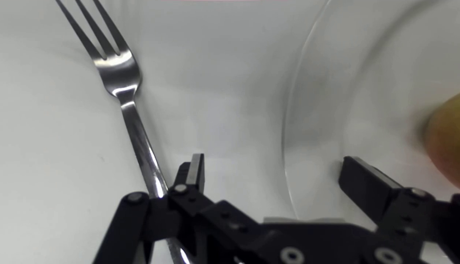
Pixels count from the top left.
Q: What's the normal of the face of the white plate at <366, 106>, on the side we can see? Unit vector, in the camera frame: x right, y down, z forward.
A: [0.09, 0.19, -0.98]
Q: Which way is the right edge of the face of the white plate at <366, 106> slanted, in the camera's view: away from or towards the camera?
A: away
